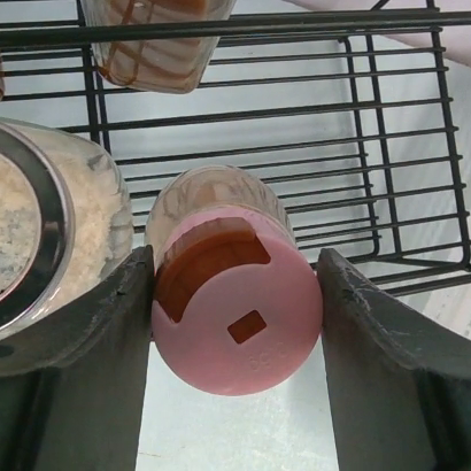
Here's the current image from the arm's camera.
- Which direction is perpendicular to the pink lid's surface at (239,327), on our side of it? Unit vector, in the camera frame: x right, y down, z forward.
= [0.15, 0.26, -0.95]
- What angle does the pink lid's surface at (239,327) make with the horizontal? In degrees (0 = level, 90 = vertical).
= 14 degrees
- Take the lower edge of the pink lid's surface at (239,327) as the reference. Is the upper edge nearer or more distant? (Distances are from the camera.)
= nearer
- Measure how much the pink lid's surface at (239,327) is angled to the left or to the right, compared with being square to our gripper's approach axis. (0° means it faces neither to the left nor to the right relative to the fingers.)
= 13 degrees right
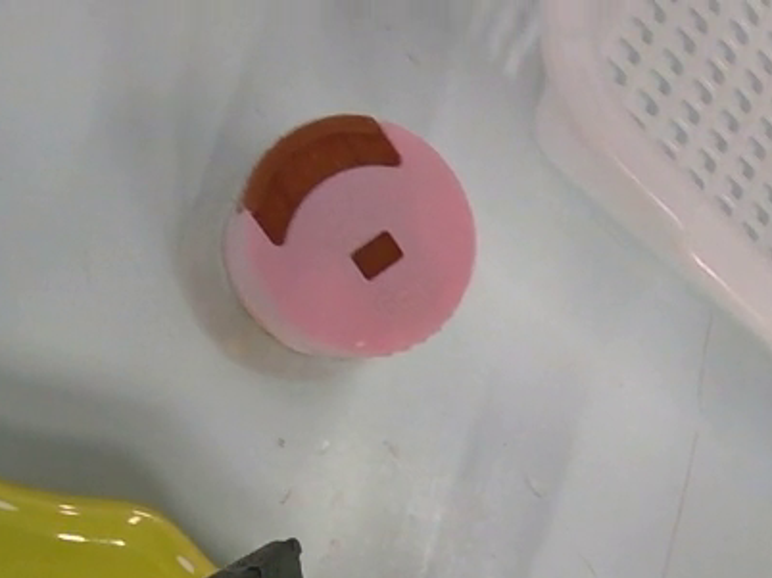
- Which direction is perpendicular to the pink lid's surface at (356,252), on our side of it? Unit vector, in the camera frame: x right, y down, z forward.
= [0.23, -0.09, -0.97]
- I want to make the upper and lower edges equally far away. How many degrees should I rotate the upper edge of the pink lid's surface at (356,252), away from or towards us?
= turn it 8 degrees towards us
